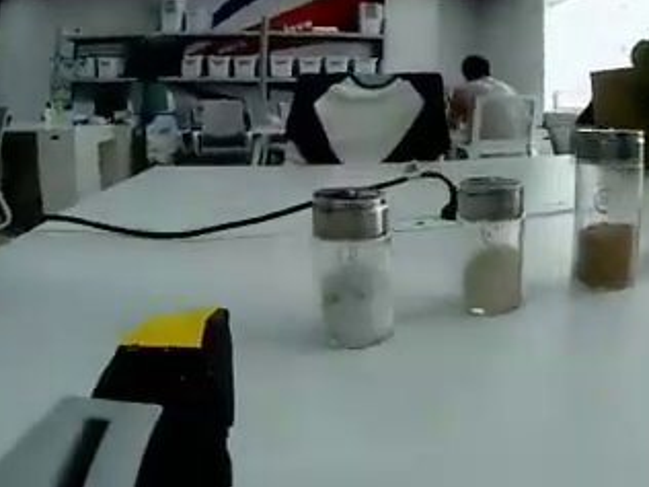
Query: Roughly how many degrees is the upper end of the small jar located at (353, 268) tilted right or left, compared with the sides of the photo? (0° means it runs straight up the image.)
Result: Left by 5 degrees
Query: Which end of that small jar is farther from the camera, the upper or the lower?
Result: The lower end
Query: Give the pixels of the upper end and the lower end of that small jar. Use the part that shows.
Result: (348, 189) and (361, 347)
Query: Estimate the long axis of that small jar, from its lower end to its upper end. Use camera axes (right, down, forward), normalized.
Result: [-0.06, -0.96, -0.29]
